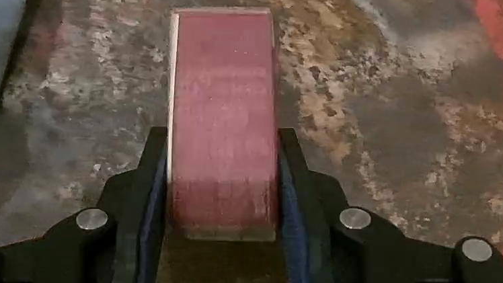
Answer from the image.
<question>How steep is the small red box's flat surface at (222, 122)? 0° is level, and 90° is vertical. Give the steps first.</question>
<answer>Normal (right, down, forward): [0.05, -0.20, -0.98]
Up: [0.11, -0.25, -0.96]
Result: 4°</answer>
